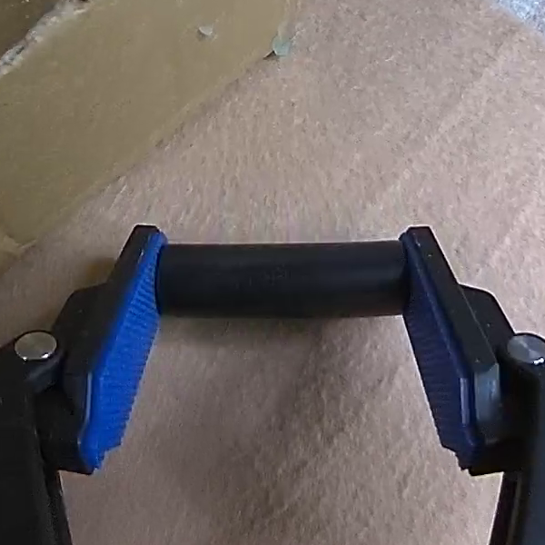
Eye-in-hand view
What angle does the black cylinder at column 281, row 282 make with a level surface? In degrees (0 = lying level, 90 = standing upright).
2°

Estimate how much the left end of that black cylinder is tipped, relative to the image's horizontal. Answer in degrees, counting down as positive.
2

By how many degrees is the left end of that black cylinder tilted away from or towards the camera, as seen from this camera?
1° away

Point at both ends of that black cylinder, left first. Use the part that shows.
column 156, row 283 and column 406, row 275

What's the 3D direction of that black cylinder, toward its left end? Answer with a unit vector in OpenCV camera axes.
[-1.00, 0.03, 0.03]

